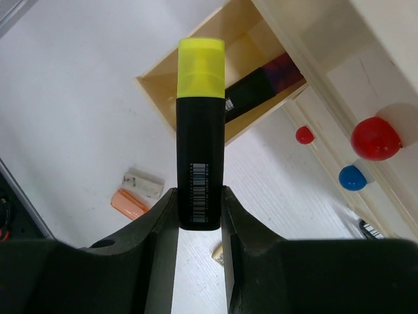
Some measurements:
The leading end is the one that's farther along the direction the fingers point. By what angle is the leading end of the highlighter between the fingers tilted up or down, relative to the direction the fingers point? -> Up by 43°
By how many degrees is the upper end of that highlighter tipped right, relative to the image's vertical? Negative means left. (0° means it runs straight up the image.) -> 1
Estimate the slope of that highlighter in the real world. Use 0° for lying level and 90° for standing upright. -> 3°
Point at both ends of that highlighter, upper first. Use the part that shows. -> (201, 37) and (198, 230)
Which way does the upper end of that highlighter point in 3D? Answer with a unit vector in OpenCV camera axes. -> [0.02, -1.00, -0.04]
